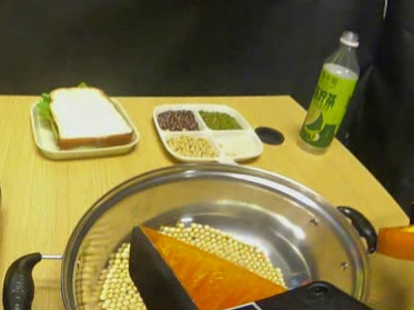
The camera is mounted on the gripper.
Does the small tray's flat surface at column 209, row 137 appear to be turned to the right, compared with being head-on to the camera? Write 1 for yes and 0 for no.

1

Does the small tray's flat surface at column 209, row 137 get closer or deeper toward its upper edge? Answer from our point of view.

Deeper.

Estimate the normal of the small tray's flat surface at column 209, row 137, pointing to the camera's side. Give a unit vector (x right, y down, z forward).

[0.22, -0.78, -0.58]

